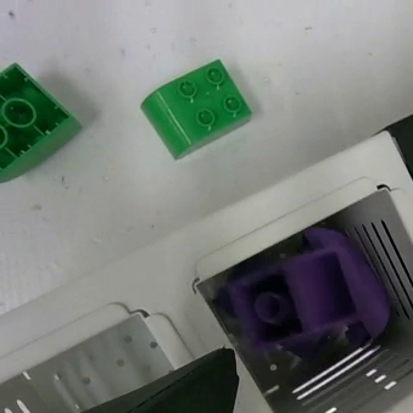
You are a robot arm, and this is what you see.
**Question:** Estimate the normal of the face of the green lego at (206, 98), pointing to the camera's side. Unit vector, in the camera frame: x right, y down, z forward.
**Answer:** x=0.00, y=-0.11, z=-0.99

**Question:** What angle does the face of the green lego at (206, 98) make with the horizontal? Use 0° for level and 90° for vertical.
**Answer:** 1°

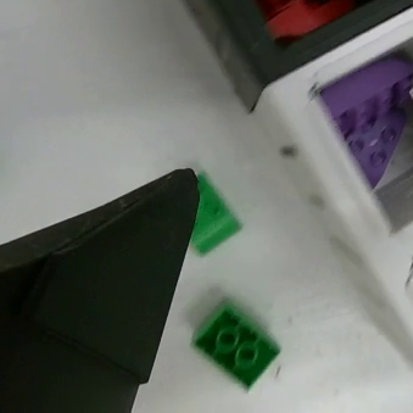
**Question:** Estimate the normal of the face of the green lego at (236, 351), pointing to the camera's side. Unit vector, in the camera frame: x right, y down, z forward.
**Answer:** x=-0.07, y=0.08, z=-0.99

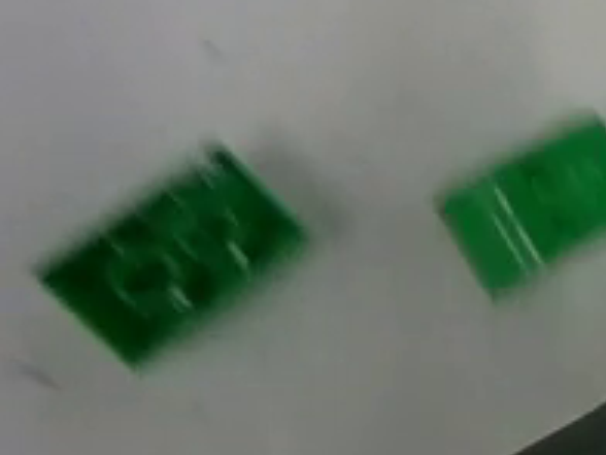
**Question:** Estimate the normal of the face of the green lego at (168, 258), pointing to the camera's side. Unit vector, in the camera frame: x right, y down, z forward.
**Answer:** x=-0.06, y=-0.21, z=-0.97

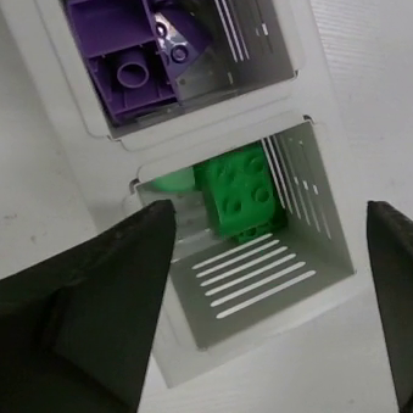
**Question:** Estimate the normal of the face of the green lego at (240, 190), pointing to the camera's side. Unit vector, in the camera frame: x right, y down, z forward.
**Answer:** x=0.29, y=0.28, z=-0.92

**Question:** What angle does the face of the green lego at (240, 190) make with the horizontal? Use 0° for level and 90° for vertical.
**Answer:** 6°

